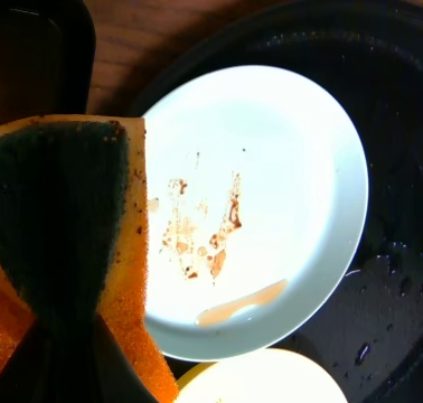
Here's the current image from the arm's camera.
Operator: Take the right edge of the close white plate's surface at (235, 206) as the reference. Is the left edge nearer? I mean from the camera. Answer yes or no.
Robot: yes
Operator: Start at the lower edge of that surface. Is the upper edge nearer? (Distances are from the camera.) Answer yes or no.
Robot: yes
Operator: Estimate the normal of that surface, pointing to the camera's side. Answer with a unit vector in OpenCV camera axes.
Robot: (0.51, 0.24, -0.82)
